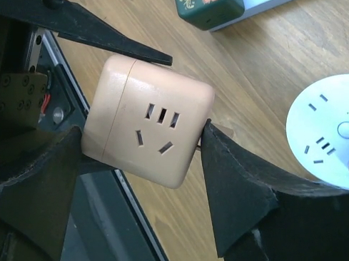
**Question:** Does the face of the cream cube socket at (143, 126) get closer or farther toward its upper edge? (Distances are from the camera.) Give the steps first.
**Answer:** Normal (right, down, forward): x=-0.06, y=0.16, z=-0.98
Result: Closer.

